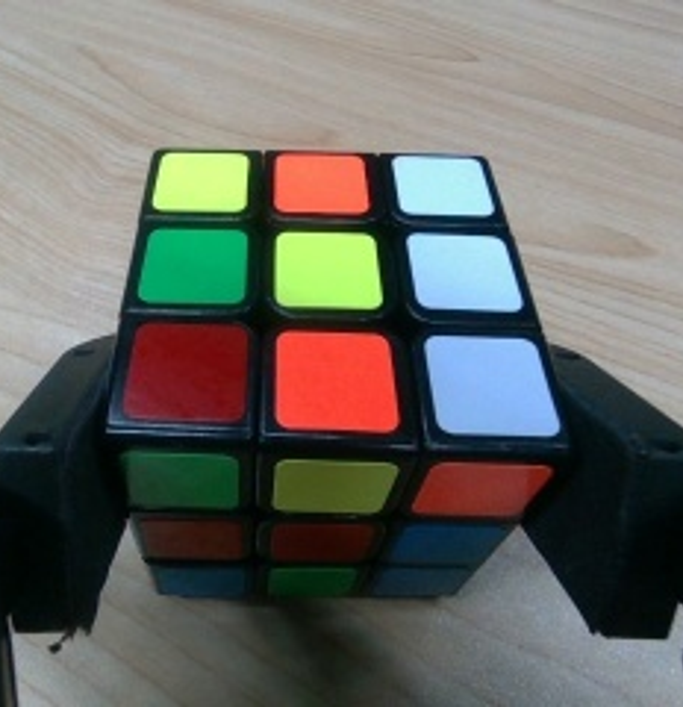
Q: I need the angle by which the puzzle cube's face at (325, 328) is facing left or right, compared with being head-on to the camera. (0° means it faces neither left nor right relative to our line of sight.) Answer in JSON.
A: {"direction": "right", "degrees": 8}
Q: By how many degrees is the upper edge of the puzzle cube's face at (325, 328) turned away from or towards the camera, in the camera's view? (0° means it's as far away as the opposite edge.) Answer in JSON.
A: {"direction": "away", "degrees": 37}
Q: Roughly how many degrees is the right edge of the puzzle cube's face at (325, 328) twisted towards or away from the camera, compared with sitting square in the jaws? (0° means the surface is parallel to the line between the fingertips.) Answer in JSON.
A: {"direction": "away", "degrees": 1}
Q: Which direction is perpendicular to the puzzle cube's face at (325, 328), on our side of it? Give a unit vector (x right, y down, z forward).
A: [0.14, -0.57, -0.81]
